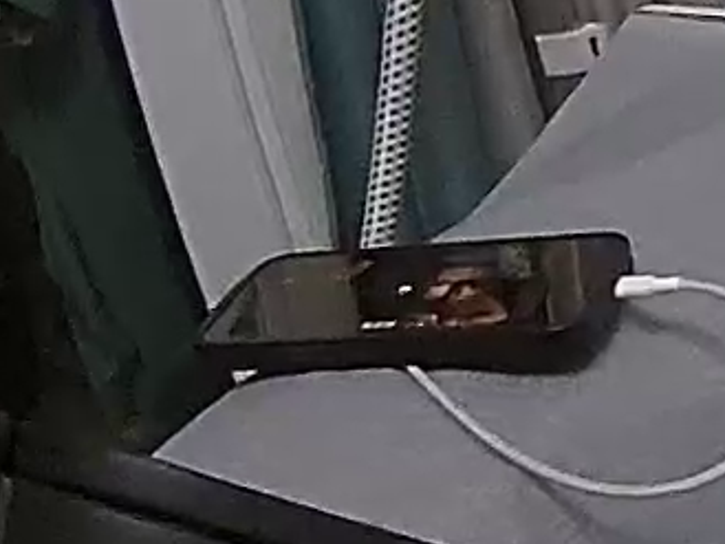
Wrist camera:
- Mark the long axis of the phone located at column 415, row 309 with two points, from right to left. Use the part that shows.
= column 635, row 300 and column 199, row 316
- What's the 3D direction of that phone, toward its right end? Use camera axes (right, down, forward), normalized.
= (0.89, -0.05, -0.46)
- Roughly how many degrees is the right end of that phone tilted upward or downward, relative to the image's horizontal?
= 2 degrees up
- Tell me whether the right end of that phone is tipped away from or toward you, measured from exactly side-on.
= toward
